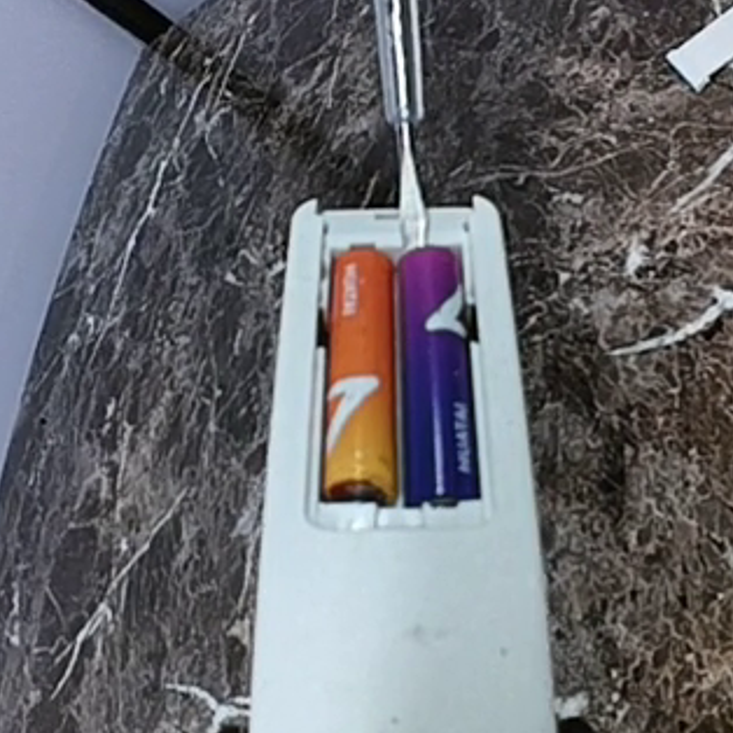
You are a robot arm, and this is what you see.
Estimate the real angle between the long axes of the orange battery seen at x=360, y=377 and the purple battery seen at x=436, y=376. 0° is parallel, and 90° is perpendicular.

2 degrees

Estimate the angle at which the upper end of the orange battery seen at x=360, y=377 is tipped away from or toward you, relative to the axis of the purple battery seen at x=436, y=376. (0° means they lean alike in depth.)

2 degrees away

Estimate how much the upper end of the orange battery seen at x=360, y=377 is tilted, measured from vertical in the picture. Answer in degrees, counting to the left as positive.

0

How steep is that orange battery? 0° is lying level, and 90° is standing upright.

6 degrees

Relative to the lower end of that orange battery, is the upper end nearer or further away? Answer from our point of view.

further away

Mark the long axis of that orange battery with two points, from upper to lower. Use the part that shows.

x=360, y=251 and x=361, y=502

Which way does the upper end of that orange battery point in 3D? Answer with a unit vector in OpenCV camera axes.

[-0.01, -0.78, 0.62]

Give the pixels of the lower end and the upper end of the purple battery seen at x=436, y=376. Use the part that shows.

x=444, y=503 and x=427, y=249

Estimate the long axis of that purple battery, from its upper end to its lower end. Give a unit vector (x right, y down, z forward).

[0.00, 0.80, -0.60]

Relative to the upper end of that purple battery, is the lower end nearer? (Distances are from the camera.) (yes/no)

yes

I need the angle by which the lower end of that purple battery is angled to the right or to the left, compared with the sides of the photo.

4 degrees right

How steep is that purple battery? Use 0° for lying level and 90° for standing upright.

5 degrees

